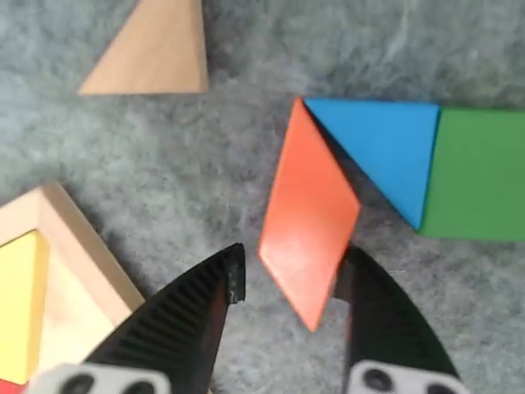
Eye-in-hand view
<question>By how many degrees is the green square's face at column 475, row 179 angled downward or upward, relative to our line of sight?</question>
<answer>19 degrees downward.</answer>
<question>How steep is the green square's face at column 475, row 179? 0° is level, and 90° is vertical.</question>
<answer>1 degree.</answer>
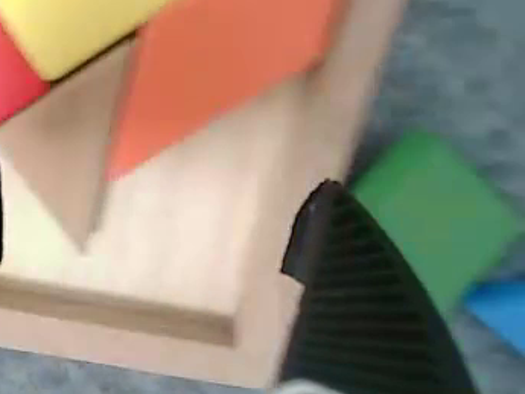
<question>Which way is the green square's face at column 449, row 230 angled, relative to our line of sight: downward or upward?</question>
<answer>Downward.</answer>
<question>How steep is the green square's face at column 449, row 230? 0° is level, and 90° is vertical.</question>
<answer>4 degrees.</answer>
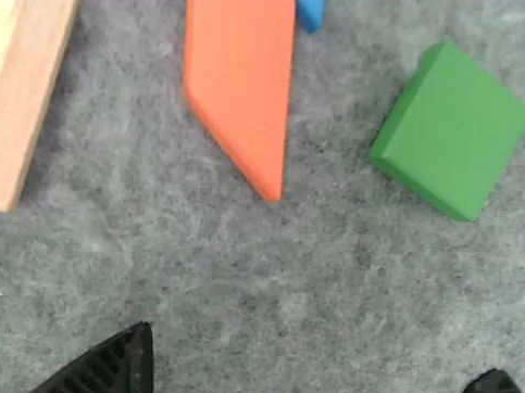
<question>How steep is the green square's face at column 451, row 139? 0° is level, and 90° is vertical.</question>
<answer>2 degrees.</answer>
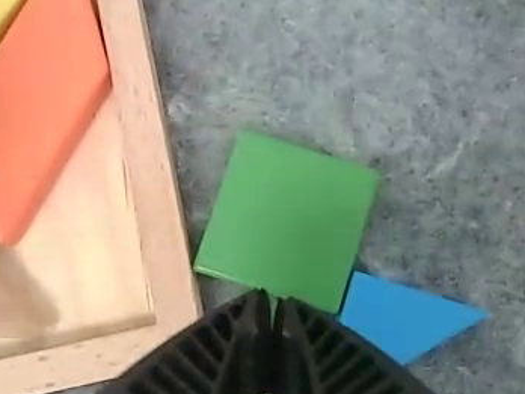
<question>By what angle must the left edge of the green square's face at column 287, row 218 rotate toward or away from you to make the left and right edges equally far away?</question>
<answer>0 degrees.</answer>
